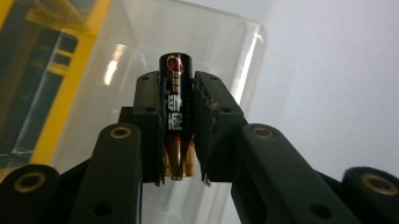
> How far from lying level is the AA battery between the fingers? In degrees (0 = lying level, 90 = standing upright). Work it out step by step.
Ends: lower x=179, y=179; upper x=175, y=52
Axis, upper to lower (right, down, forward): x=0.05, y=0.97, z=-0.22
Up: x=0.04, y=-0.13, z=-0.99
Result: 6°
